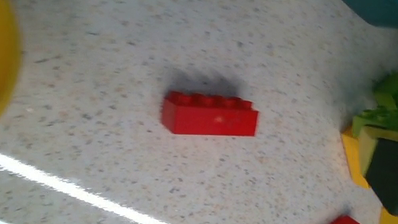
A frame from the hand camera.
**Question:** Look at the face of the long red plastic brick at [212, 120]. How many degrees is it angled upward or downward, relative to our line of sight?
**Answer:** 16 degrees down

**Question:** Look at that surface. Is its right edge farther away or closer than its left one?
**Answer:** farther away

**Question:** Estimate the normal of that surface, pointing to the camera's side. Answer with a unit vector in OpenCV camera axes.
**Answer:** (0.36, 0.23, -0.91)

